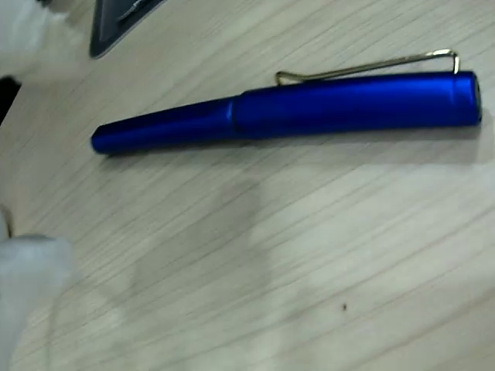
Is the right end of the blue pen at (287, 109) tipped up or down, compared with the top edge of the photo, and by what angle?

up by 9 degrees

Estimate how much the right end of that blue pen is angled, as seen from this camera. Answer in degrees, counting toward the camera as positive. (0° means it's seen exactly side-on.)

36

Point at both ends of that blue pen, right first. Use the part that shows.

(479, 87) and (92, 146)

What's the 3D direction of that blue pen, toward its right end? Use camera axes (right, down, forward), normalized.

x=0.82, y=-0.05, z=-0.57

